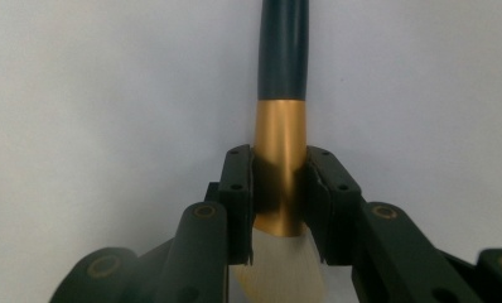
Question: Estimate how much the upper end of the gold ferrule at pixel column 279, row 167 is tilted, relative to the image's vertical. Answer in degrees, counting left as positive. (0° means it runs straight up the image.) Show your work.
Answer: Ends: upper column 280, row 100; lower column 278, row 235
Result: -1

